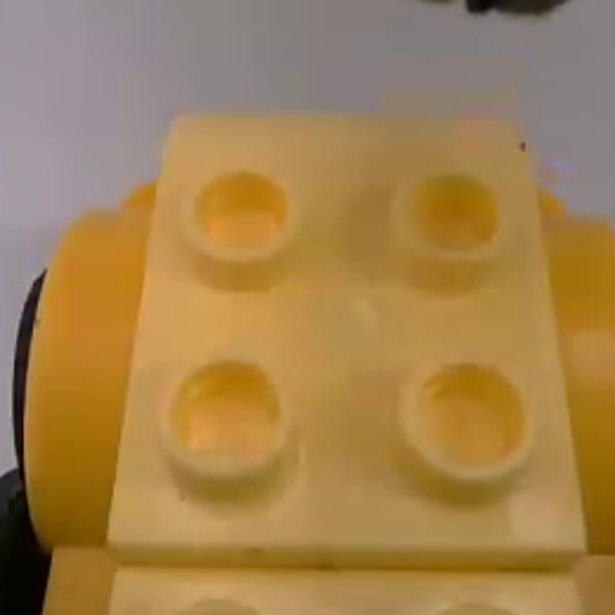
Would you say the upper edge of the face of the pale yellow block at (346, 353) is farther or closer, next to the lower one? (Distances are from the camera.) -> Farther.
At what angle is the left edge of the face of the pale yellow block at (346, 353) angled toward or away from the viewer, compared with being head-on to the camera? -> Toward the viewer by 2°.
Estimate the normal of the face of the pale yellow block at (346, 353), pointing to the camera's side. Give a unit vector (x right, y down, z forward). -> (0.00, -0.38, -0.92)
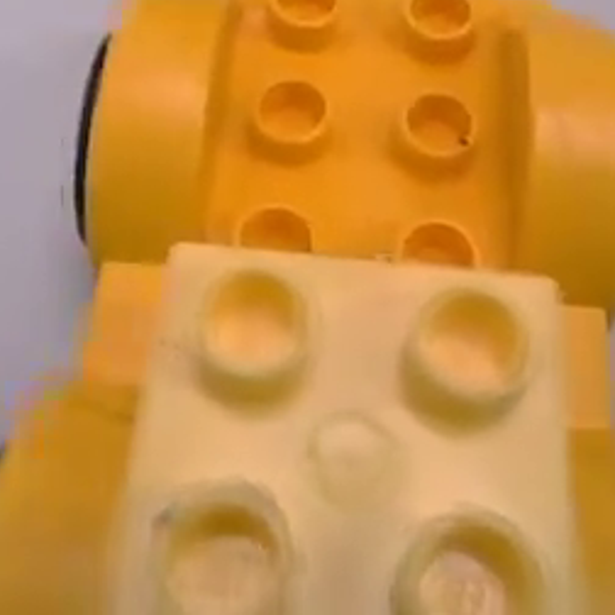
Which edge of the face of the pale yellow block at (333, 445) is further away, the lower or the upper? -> The upper edge.
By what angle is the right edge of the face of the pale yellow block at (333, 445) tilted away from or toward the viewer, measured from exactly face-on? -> Away from the viewer by 4°.
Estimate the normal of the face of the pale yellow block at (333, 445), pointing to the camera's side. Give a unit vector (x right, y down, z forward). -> (0.05, -0.38, -0.92)
